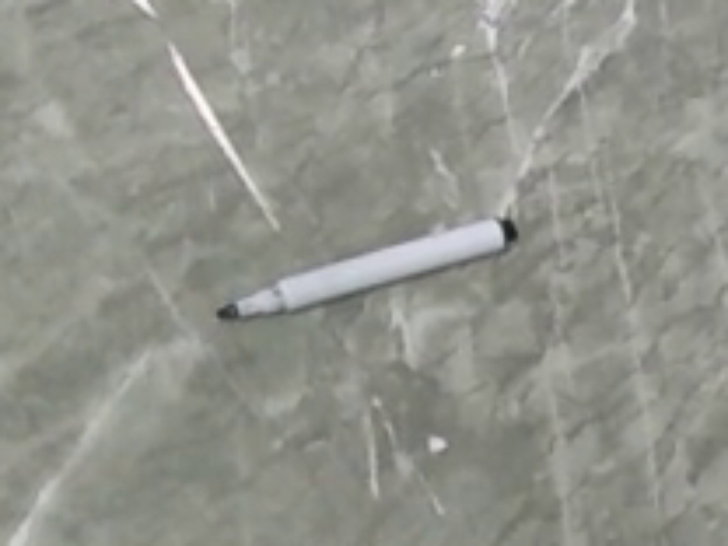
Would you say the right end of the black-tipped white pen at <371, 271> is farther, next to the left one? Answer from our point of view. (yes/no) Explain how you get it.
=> Ends: right <516, 229>; left <218, 316>
Axis, left to right (right, down, forward): (0.93, -0.30, 0.20)
Result: yes
